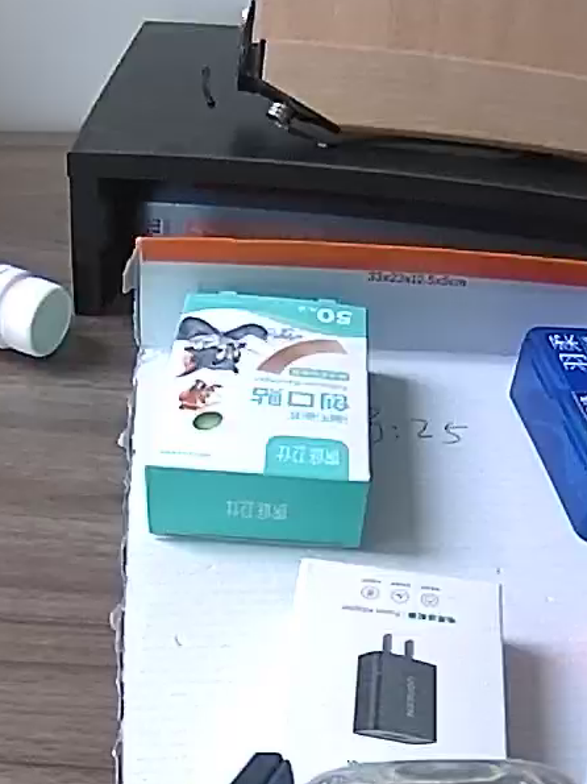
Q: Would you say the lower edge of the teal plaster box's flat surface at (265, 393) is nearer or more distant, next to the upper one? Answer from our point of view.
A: nearer
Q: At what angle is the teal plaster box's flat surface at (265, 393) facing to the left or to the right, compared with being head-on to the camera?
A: 5 degrees right
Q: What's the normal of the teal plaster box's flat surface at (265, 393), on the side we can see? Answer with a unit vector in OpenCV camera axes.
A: (0.07, -0.79, -0.61)
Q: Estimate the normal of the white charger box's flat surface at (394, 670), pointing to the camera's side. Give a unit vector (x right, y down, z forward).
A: (0.06, -0.79, -0.61)
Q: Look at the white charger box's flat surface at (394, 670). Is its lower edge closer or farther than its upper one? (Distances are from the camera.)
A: closer
